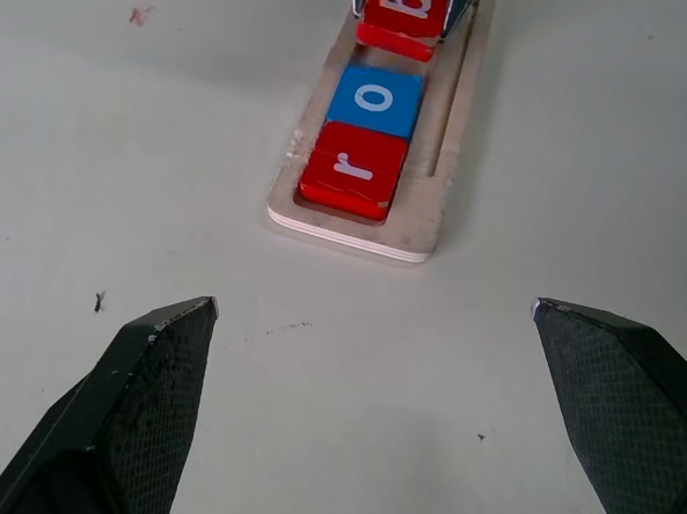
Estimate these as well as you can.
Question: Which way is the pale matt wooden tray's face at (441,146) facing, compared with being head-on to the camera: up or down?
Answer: Up.

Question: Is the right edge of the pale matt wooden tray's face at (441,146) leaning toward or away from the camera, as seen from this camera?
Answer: Away.

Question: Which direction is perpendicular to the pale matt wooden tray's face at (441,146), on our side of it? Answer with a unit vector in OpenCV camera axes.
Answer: [0.20, -0.39, -0.90]

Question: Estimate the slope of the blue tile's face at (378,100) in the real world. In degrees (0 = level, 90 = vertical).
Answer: 2 deg.

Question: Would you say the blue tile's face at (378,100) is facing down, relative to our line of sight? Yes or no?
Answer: No.

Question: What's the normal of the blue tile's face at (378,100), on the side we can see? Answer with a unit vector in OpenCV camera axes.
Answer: [0.07, -0.45, -0.89]

